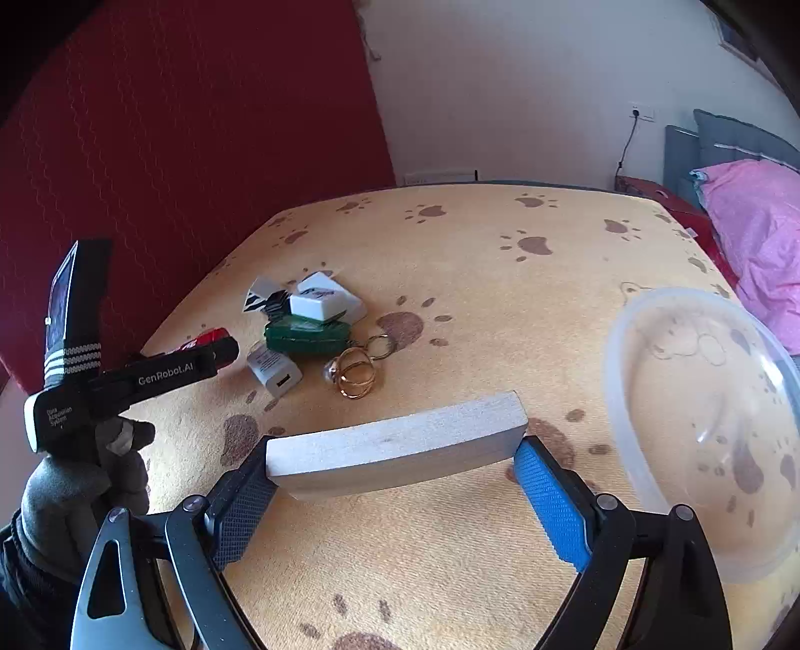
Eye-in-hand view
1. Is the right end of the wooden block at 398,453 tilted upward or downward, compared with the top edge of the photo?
Up
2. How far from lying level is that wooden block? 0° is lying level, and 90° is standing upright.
3 degrees
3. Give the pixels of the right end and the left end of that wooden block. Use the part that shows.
527,417 and 267,477
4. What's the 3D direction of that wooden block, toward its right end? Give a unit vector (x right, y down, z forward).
x=0.97, y=-0.23, z=0.05
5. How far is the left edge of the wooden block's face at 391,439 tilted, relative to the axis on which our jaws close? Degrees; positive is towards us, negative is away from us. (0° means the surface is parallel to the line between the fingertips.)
-5
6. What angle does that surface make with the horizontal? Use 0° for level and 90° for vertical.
11 degrees
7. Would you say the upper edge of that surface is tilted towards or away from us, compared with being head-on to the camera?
Away
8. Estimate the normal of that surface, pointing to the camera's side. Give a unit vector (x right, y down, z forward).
x=-0.09, y=-0.63, z=-0.77
